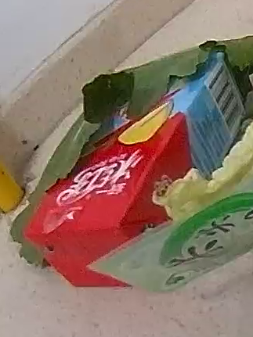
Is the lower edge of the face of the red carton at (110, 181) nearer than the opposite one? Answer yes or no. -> yes
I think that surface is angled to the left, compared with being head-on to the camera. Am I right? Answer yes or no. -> yes
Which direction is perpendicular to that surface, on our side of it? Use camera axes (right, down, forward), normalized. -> x=-0.51, y=-0.71, z=-0.49
